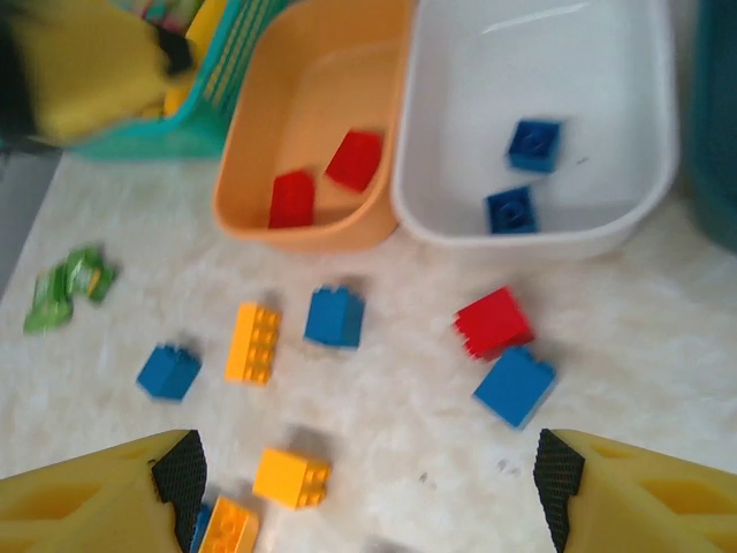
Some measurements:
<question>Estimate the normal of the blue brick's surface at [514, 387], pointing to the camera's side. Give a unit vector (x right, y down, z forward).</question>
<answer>x=-0.41, y=-0.33, z=-0.85</answer>
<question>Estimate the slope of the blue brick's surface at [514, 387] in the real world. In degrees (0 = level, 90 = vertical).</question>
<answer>1°.</answer>
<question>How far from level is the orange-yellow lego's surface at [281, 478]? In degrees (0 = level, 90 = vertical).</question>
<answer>1°.</answer>
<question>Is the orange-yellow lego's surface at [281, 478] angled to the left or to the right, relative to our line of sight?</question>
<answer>Left.</answer>
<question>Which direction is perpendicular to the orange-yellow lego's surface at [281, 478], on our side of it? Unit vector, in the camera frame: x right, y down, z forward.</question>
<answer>x=-0.41, y=-0.34, z=-0.85</answer>
